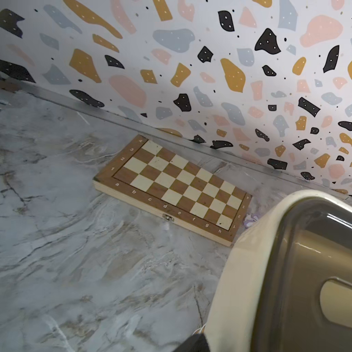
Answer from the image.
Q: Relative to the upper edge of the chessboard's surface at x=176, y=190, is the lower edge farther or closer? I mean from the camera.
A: Closer
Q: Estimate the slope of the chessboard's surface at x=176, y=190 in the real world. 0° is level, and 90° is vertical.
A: 1°
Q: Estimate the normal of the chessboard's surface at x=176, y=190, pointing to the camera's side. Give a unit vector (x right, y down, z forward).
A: x=0.09, y=-0.55, z=-0.83
